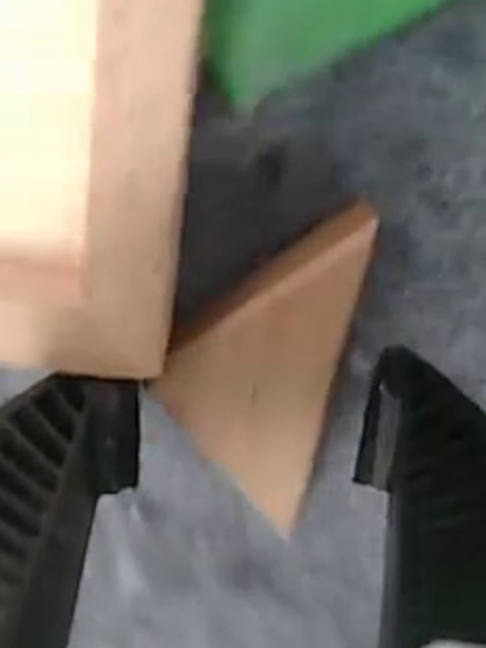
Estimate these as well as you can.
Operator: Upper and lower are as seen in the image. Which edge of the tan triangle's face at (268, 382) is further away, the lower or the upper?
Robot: Lower
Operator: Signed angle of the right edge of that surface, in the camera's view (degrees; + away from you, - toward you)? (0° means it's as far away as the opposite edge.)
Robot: 1
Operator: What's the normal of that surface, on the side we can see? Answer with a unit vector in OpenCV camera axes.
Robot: (0.00, 0.50, -0.87)
